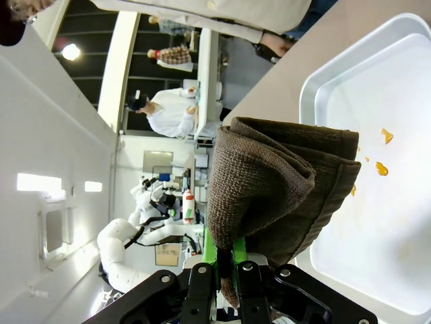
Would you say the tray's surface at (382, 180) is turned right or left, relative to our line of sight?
left
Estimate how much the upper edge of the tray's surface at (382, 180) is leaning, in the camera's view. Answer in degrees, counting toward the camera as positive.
-2
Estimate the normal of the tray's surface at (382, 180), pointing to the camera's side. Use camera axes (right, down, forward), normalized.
(-0.98, -0.05, -0.20)
